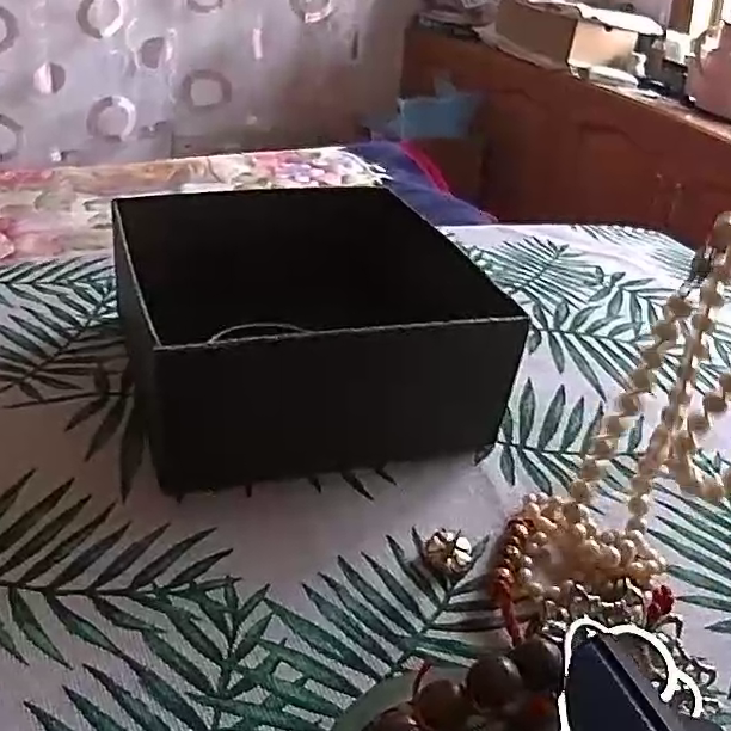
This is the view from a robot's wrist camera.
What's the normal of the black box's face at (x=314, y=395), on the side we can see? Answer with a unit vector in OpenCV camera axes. [0.37, 0.54, -0.75]
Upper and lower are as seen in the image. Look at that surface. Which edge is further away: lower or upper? Lower.
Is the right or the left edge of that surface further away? Right.
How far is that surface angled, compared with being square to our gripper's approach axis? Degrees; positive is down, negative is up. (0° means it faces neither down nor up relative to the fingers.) 25
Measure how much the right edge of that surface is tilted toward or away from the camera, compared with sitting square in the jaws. 16° away.
